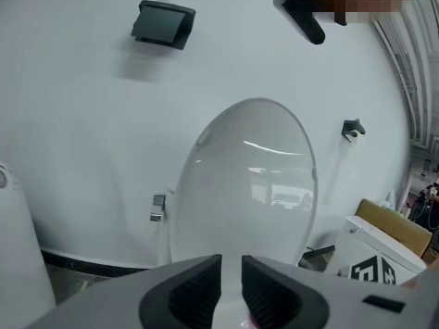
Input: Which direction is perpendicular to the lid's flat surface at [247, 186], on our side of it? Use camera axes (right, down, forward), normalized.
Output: [0.32, -0.03, -0.95]
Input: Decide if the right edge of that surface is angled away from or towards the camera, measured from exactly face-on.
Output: Away.
